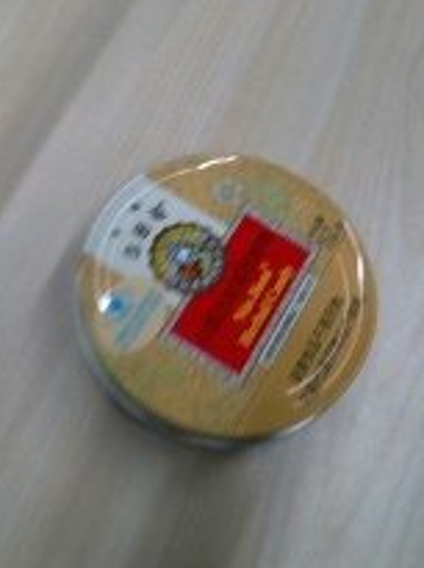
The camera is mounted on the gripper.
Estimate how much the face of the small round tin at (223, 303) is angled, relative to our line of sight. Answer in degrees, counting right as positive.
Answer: 12
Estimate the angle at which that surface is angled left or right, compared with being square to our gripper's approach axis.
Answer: Right by 5 deg
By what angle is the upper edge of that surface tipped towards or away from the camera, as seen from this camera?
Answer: Away by 19 deg
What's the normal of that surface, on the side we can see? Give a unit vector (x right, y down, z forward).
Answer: (0.17, -0.35, -0.92)
